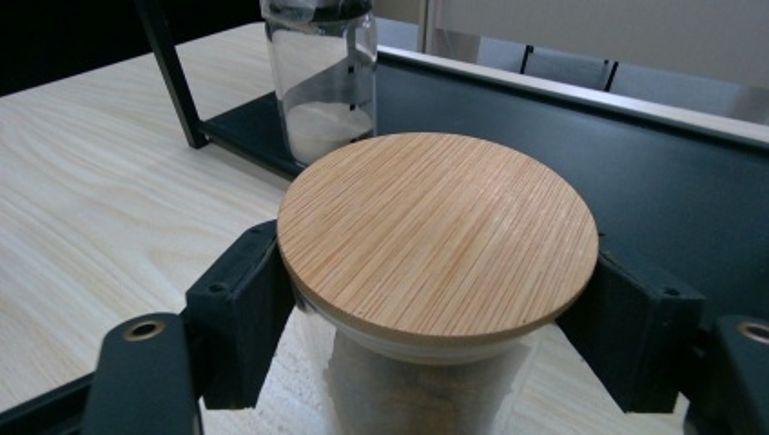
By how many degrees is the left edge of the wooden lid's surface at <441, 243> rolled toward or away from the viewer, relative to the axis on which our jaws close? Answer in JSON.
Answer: {"direction": "none", "degrees": 0}
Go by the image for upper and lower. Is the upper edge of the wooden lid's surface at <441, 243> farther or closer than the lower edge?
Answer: Farther
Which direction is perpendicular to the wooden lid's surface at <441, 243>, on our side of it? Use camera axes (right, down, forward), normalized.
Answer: x=0.00, y=-0.76, z=-0.65
